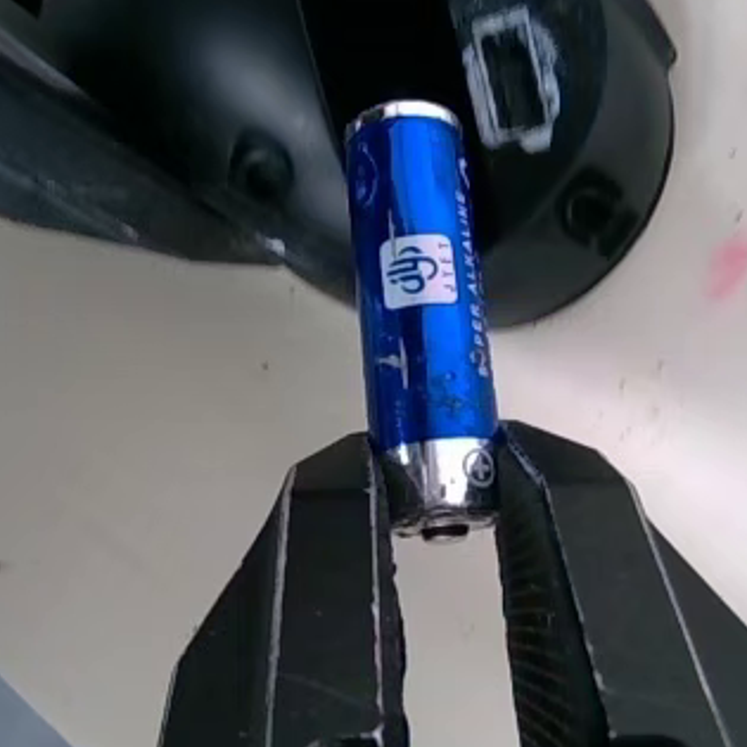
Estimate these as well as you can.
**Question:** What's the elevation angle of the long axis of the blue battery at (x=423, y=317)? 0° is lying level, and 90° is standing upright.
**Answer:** 16°

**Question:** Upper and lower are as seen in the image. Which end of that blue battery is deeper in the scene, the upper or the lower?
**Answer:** upper

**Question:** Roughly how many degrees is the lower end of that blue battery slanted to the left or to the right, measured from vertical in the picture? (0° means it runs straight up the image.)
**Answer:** 8° right

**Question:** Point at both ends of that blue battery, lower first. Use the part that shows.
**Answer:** (x=453, y=528) and (x=392, y=100)

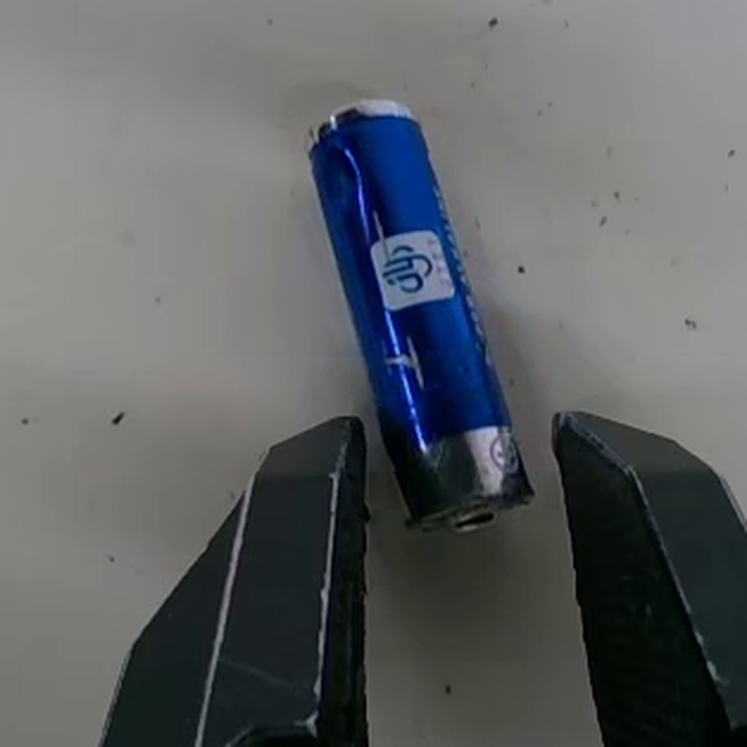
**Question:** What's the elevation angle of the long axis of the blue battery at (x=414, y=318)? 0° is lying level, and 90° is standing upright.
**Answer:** 6°

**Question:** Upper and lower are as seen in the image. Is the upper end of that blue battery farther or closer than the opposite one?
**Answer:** farther

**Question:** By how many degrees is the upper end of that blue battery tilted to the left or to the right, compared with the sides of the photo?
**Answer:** 16° left

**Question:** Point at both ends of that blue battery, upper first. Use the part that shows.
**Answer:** (x=351, y=104) and (x=475, y=526)

